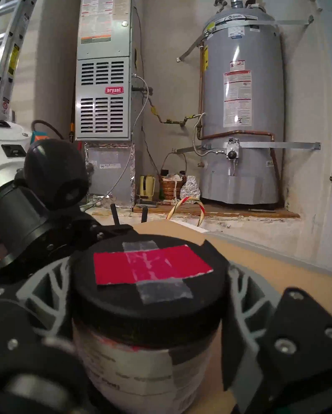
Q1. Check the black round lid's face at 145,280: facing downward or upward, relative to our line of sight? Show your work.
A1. Normal (right, down, forward): (0.06, -0.94, -0.34)
Result: upward

